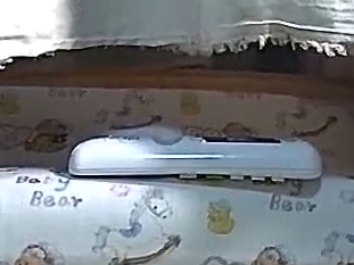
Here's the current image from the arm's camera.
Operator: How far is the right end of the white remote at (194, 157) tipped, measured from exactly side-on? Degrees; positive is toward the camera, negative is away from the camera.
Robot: -1
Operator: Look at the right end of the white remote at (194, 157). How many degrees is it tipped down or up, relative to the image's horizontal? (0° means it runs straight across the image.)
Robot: 2° down
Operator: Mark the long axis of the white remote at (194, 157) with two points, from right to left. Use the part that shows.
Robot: (321, 164) and (67, 155)
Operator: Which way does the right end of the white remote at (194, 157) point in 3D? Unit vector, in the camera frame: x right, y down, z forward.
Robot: x=1.00, y=0.02, z=0.00
